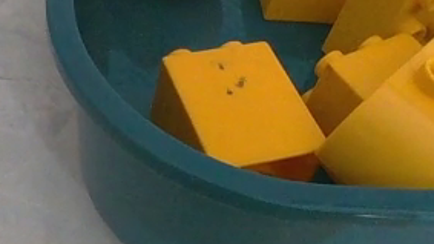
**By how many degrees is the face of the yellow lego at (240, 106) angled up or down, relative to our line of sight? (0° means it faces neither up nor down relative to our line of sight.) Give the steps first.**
Normal (right, down, forward): (0.18, -0.62, -0.77)
Result: up by 41°

